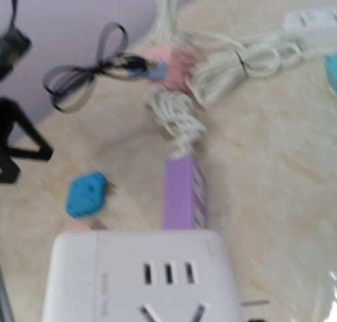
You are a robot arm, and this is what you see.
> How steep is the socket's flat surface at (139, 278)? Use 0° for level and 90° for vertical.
33 degrees
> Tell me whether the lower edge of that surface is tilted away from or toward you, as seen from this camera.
toward
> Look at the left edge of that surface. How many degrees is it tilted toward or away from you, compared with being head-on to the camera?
toward by 4 degrees
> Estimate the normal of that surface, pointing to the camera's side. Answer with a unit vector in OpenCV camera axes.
(0.10, -0.83, -0.55)
